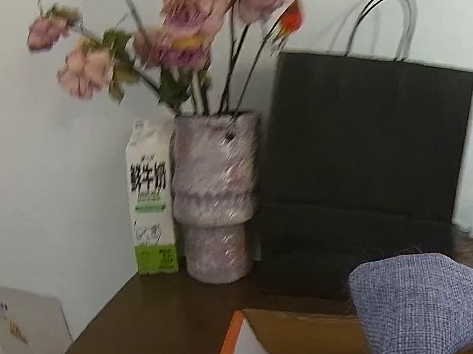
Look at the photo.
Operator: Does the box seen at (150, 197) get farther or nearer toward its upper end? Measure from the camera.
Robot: Nearer
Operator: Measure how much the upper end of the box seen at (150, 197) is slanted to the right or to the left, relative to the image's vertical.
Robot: 5 degrees left
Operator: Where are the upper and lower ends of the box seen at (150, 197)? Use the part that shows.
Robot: (147, 119) and (160, 274)
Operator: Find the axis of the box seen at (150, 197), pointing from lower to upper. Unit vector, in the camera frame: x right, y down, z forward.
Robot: (-0.04, -0.98, -0.18)
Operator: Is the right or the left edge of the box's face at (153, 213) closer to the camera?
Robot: Right
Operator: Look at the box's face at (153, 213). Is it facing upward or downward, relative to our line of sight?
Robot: Down
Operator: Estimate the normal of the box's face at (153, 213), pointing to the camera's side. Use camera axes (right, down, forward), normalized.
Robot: (-0.07, 0.20, -0.98)
